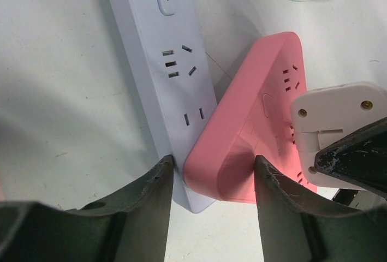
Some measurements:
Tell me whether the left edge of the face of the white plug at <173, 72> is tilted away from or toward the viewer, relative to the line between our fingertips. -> toward the viewer
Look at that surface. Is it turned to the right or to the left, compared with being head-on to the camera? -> to the right
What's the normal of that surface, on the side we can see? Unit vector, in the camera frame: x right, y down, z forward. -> [0.57, 0.08, -0.82]
